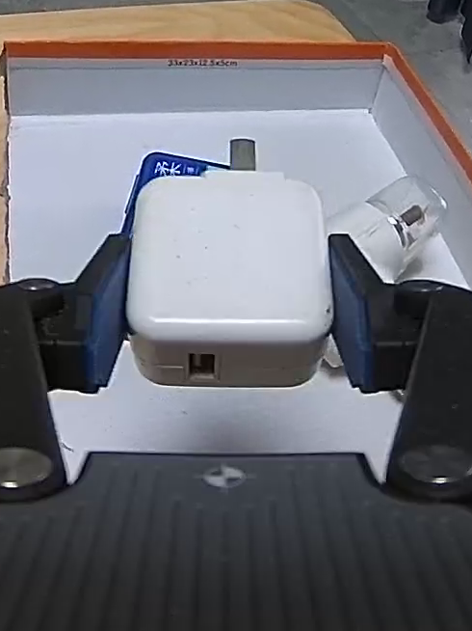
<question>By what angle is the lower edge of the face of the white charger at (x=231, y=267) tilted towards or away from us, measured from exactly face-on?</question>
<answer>Towards us by 35°</answer>
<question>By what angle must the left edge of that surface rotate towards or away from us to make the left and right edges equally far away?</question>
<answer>0°</answer>
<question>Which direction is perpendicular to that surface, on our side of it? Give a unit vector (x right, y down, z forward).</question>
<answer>(0.00, -0.52, -0.86)</answer>
